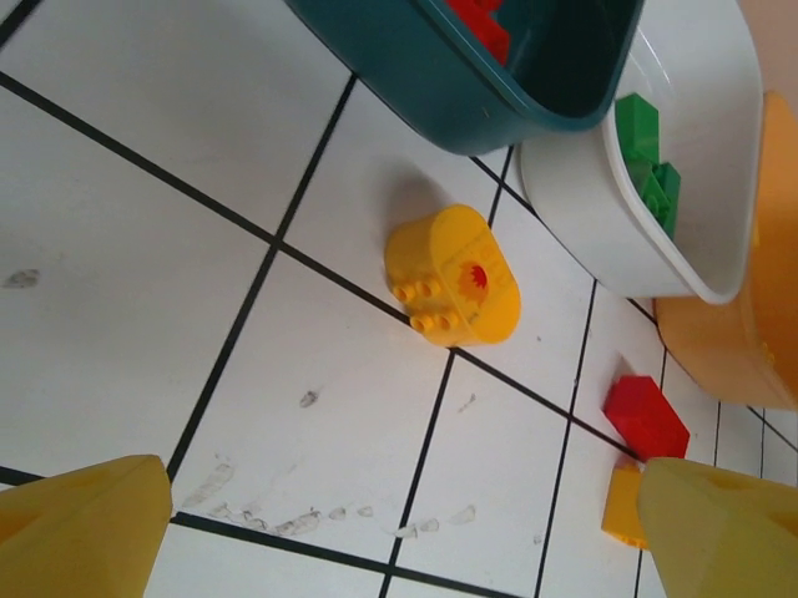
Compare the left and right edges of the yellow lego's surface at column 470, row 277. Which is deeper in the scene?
right

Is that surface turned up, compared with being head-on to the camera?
yes

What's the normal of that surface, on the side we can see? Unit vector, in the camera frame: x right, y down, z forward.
[0.58, -0.11, -0.81]

